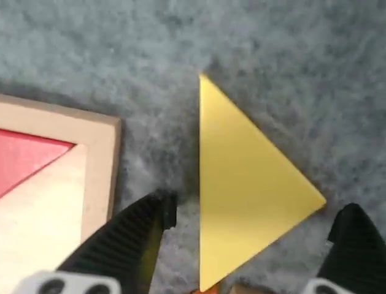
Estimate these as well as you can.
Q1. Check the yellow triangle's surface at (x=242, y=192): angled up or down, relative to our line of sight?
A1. Down

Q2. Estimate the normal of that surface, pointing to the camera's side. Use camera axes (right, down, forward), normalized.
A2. x=-0.03, y=0.33, z=-0.94

